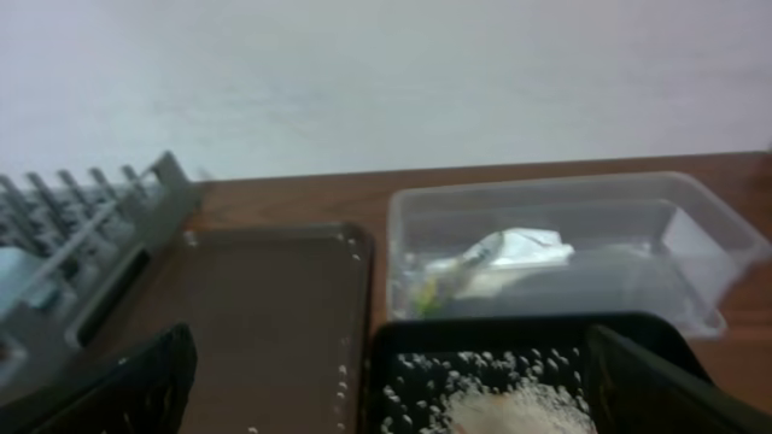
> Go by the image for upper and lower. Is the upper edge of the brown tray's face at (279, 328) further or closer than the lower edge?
Further
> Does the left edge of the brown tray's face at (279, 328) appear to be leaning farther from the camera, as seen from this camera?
Yes
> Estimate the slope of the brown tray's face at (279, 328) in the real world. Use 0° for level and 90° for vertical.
1 degree
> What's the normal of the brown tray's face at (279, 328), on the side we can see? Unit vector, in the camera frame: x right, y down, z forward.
x=-0.09, y=-0.79, z=-0.61
